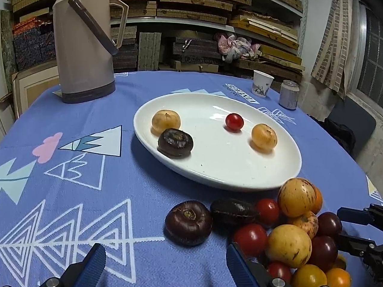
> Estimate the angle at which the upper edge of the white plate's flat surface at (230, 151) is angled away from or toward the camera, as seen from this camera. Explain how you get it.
Normal (right, down, forward): (0.14, -0.82, -0.55)
Result: 56° away from the camera
